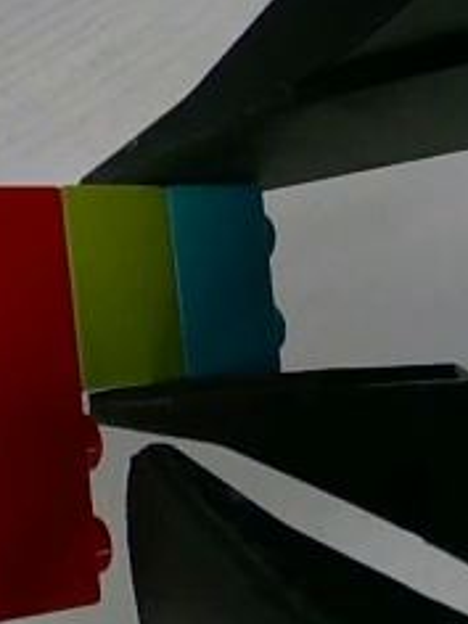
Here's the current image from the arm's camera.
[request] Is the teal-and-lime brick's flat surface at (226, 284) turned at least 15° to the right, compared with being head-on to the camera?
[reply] yes
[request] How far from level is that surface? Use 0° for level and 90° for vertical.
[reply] 13°
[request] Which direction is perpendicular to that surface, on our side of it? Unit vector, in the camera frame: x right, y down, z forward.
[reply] x=0.61, y=-0.10, z=-0.78
